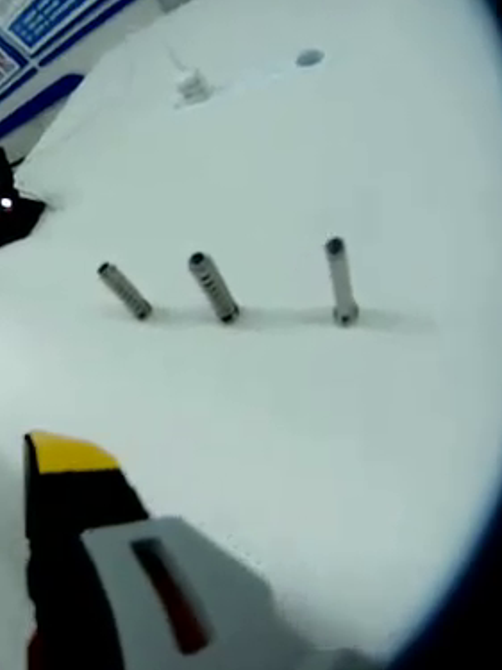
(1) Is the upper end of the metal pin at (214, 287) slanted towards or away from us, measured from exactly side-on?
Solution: Towards.
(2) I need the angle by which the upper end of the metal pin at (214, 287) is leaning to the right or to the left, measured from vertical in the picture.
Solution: Left by 30°.
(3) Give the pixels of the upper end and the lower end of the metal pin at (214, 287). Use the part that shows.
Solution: (194, 254) and (232, 320)
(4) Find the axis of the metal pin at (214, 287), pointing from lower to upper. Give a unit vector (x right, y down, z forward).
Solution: [-0.28, -0.53, -0.80]
